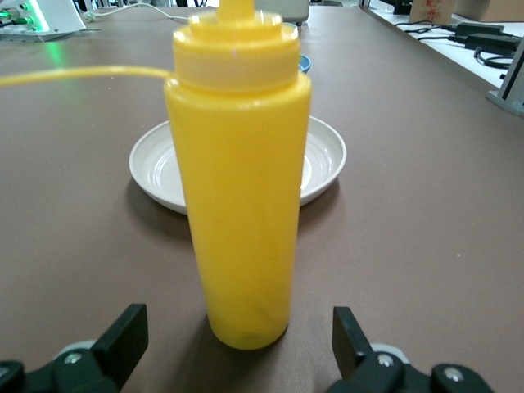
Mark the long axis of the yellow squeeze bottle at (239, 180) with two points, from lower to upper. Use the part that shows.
(256, 348) and (221, 0)
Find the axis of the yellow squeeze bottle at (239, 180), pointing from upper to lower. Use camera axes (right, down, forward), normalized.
[0.04, 0.81, 0.59]
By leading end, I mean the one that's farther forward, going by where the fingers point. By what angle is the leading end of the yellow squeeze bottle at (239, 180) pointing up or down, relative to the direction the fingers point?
60° down.
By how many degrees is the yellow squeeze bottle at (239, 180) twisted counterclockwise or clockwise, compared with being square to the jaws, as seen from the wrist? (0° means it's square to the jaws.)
2° counterclockwise.
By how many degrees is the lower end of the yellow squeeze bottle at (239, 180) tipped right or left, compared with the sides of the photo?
6° right.
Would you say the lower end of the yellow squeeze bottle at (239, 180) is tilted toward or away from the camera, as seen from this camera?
Away.
